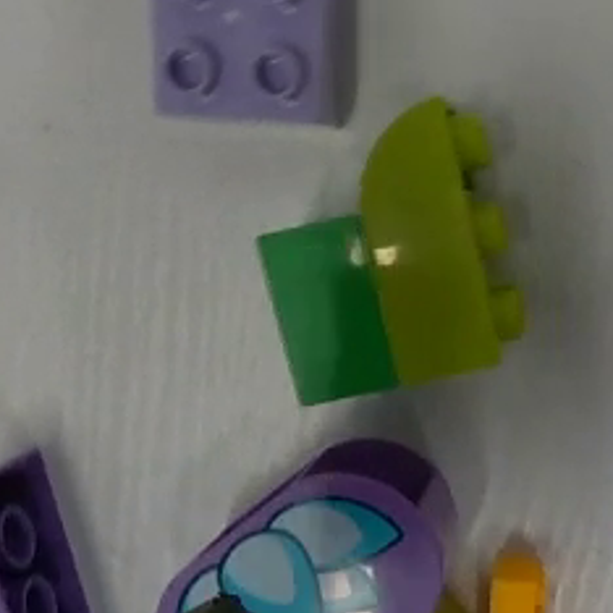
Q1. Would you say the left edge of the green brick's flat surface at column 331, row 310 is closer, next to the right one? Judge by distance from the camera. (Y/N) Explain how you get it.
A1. Normal (right, down, forward): x=-0.27, y=0.11, z=-0.96
Result: N

